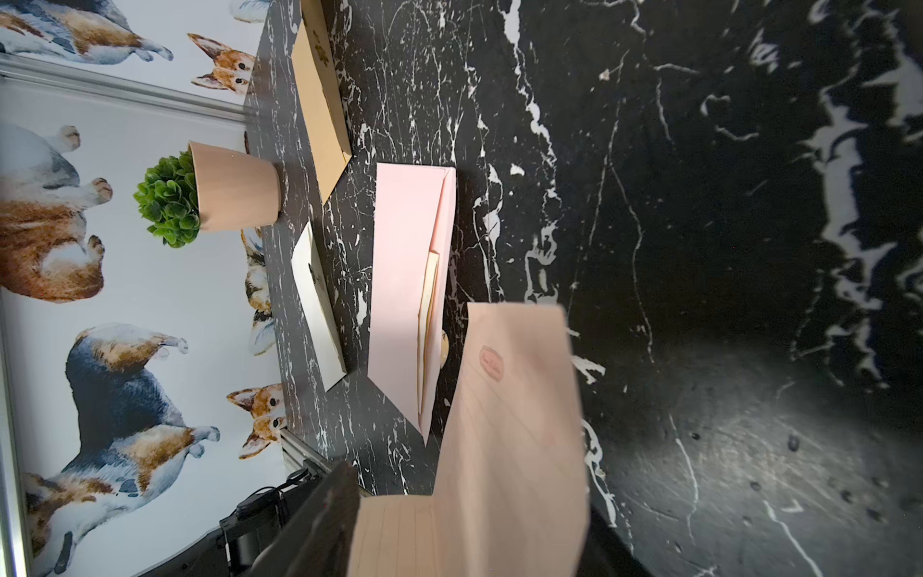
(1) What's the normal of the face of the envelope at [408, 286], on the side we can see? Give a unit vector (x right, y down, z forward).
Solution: [-0.74, 0.11, -0.66]
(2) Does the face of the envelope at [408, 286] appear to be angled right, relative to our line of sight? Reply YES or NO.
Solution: NO
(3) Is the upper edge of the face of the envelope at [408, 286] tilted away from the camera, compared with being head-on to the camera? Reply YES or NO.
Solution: NO
